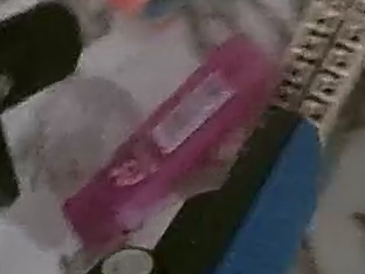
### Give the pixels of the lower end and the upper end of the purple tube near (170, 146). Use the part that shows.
(79, 239) and (264, 53)

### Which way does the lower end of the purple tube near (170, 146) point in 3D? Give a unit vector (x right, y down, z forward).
[-0.68, 0.66, 0.31]

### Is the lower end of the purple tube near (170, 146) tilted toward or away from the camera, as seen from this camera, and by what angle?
away from the camera by 20°

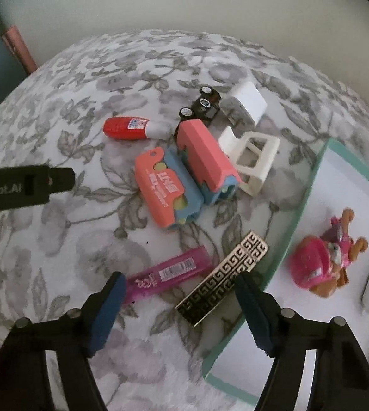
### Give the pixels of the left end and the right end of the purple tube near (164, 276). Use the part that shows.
(120, 295) and (209, 255)

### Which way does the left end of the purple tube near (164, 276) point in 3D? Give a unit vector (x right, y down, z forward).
[-0.90, 0.42, -0.10]

